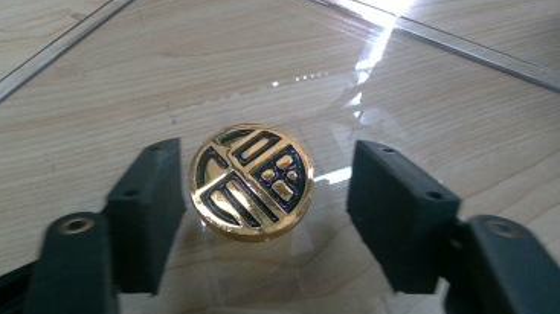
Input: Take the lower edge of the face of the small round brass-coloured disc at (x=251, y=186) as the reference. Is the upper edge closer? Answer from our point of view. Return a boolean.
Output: false
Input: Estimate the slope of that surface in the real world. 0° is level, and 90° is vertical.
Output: 6°
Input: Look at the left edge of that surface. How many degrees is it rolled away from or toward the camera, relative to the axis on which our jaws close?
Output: toward the camera by 2°
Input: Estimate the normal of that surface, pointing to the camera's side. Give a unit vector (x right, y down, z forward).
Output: [0.15, -0.42, -0.89]
